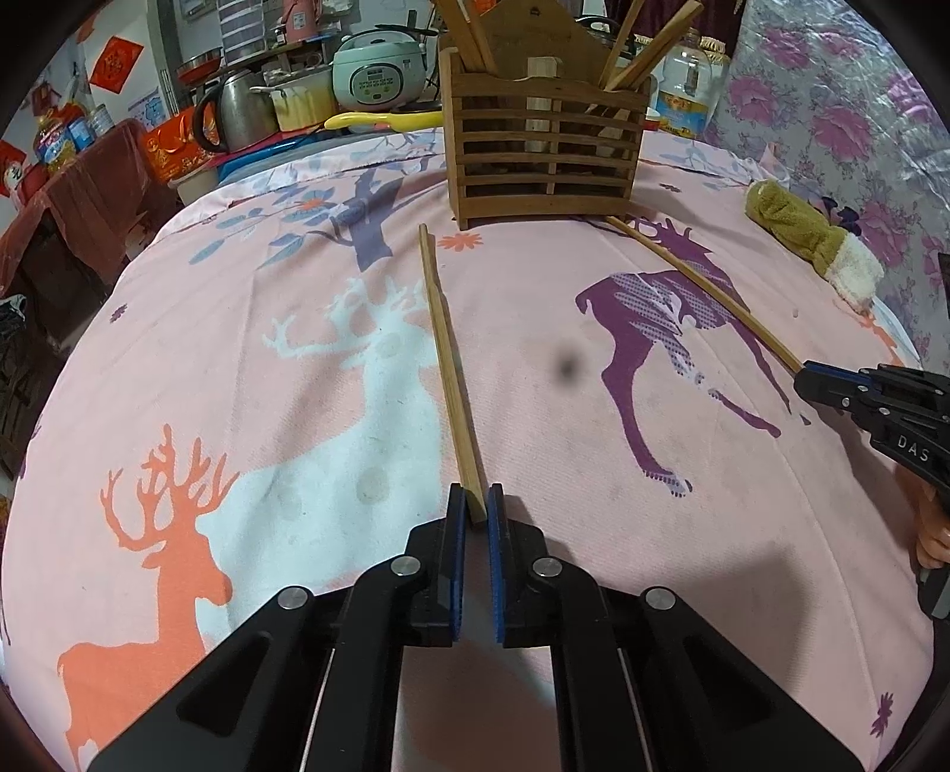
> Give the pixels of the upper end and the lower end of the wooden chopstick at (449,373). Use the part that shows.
(421,224) and (480,523)
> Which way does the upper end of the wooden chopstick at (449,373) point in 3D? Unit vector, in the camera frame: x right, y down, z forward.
x=-0.19, y=-0.78, z=0.60
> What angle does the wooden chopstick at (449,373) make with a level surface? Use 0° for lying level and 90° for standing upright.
0°
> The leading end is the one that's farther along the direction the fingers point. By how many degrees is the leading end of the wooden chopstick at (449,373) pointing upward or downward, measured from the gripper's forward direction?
40° up
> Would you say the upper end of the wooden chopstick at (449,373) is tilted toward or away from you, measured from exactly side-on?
Away
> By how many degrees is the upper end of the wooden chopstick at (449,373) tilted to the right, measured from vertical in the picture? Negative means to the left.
-11
